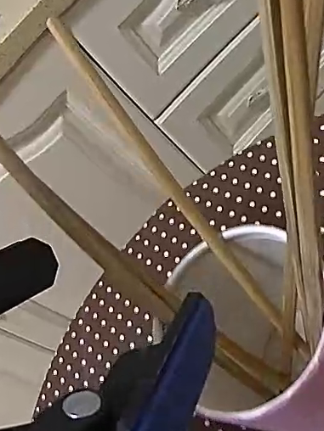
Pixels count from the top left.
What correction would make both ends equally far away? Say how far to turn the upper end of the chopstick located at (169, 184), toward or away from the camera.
turn it away from the camera by 9 degrees
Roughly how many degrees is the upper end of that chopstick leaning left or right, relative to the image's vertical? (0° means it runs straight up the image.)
left by 37 degrees
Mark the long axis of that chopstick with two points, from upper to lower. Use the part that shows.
(52, 16) and (299, 343)
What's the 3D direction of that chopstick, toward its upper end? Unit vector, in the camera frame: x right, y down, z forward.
[-0.61, -0.77, -0.17]
